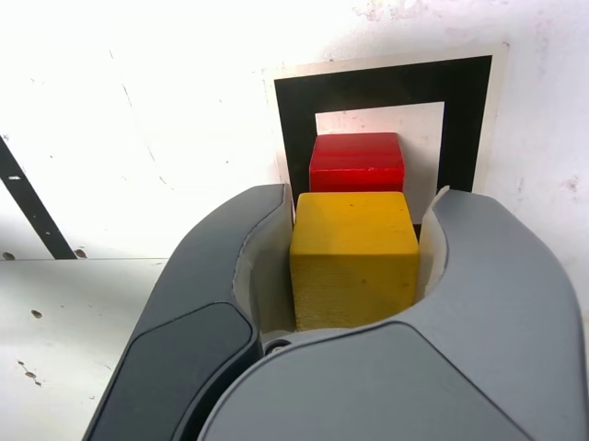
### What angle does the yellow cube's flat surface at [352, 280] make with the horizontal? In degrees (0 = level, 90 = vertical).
7°.

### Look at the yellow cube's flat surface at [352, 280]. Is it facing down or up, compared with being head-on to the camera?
Down.

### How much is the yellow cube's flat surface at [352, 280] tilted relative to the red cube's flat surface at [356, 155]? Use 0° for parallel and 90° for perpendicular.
82°.

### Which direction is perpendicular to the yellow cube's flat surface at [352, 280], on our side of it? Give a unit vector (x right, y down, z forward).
[-0.14, 0.46, -0.88]

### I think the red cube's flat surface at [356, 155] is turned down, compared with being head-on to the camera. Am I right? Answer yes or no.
No.

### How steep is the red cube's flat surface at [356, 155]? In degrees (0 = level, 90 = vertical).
89°.

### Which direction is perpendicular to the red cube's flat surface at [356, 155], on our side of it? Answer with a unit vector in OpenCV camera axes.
[-0.09, -0.81, -0.57]

